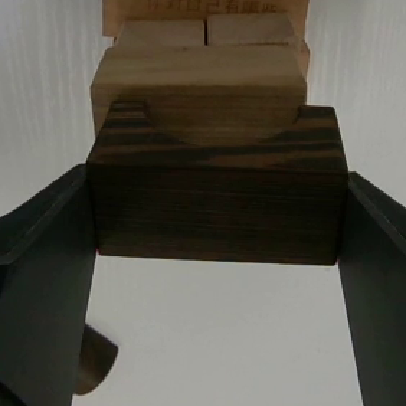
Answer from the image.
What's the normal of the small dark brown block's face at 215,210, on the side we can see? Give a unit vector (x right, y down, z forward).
[-0.06, 0.56, -0.83]
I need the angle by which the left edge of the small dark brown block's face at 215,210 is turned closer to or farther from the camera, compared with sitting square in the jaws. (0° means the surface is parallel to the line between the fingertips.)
Farther from the camera by 2 degrees.
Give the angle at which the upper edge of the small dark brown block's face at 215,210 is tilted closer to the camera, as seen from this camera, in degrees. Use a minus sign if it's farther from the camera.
35
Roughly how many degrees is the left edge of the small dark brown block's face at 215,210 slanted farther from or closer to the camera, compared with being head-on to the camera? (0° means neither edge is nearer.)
Farther from the camera by 3 degrees.
